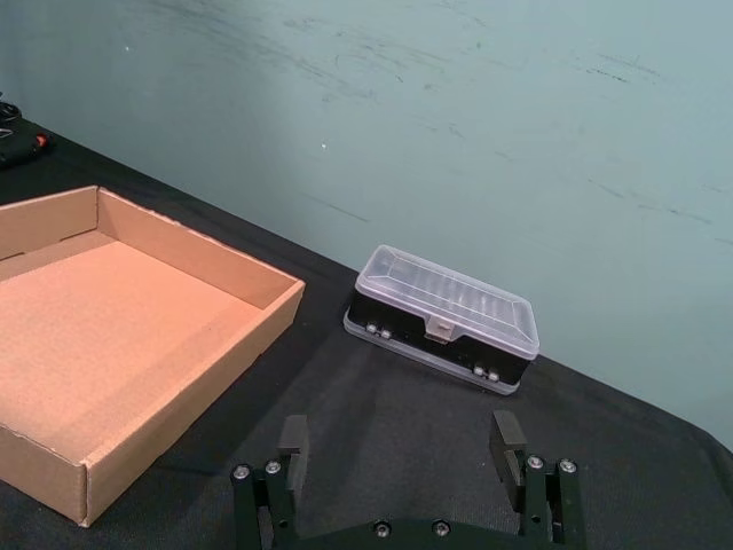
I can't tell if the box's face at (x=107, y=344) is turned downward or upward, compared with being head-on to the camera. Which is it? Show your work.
Normal (right, down, forward): x=0.31, y=-0.84, z=-0.44
Result: Upward
